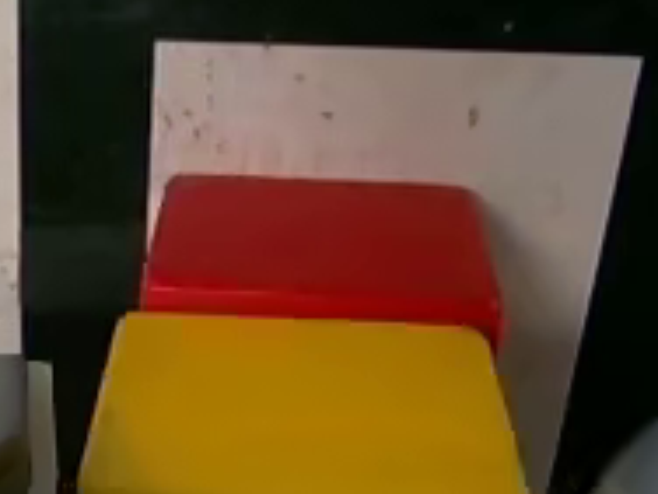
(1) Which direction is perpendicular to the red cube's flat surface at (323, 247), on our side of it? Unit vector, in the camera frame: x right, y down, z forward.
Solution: x=0.10, y=-0.93, z=-0.36
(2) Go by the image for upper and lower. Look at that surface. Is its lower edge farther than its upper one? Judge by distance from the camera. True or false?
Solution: False
